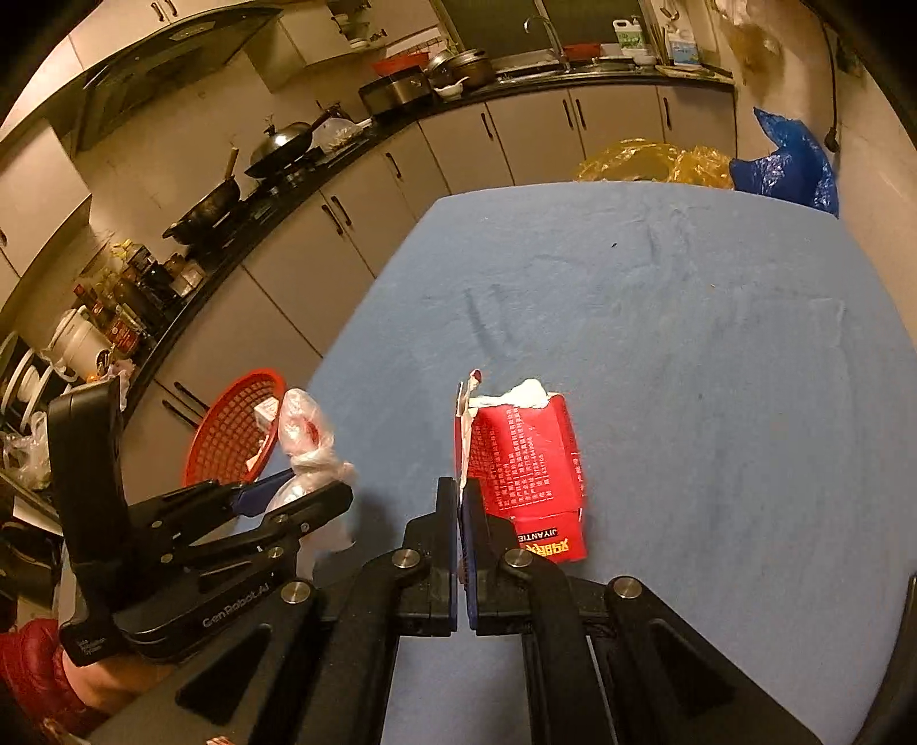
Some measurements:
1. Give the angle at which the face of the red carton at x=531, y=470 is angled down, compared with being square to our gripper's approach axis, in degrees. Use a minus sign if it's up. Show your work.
Normal (right, down, forward): x=-0.21, y=-0.26, z=-0.94
Fingers: x=-0.03, y=-0.19, z=0.98
Result: -27
